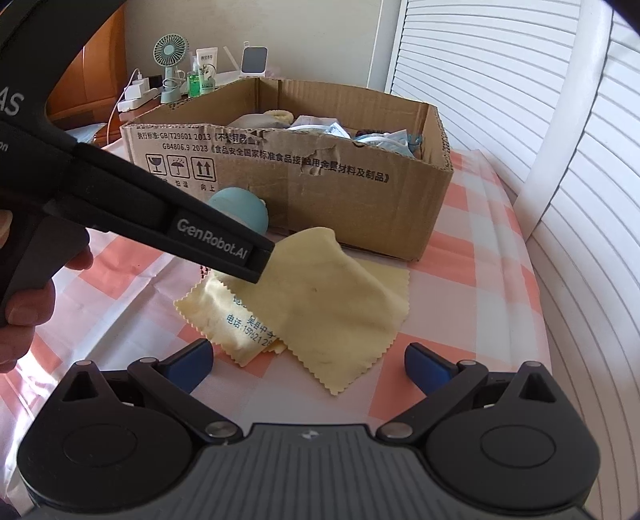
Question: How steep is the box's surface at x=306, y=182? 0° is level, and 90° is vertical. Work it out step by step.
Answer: Normal (right, down, forward): x=-0.27, y=0.64, z=-0.72
Up: x=0.09, y=-0.71, z=-0.70
Result: 89°

